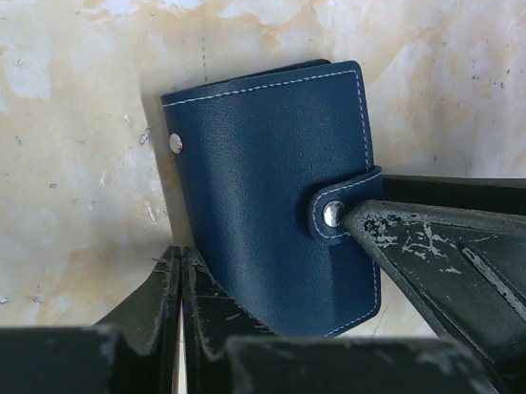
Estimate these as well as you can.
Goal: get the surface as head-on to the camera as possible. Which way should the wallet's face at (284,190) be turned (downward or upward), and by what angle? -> turn it 7° up
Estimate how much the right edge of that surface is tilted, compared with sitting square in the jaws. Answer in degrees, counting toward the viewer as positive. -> -21
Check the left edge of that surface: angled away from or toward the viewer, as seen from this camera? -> toward
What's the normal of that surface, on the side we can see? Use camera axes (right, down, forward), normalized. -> (0.53, 0.11, -0.84)
